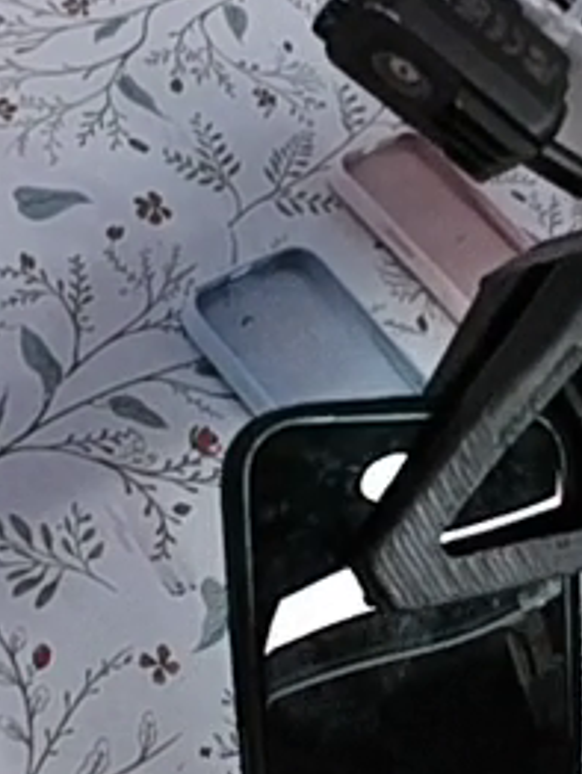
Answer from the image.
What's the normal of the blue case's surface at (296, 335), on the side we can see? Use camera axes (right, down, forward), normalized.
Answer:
[0.39, -0.51, -0.76]
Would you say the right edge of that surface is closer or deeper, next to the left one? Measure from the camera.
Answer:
Deeper.
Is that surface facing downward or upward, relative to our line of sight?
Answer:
Upward.
